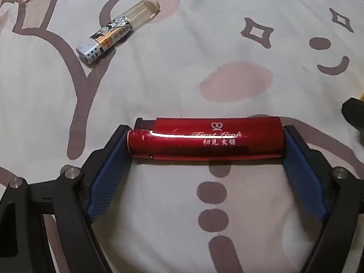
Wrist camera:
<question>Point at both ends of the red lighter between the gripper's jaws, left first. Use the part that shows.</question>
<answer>(126, 138) and (285, 137)</answer>
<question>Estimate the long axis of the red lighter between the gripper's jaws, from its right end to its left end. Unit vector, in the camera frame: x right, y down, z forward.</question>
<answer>x=-0.99, y=-0.02, z=0.11</answer>
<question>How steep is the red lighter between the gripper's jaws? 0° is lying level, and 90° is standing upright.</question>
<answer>1 degree</answer>
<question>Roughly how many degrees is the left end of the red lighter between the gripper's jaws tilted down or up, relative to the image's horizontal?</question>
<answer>0 degrees</answer>
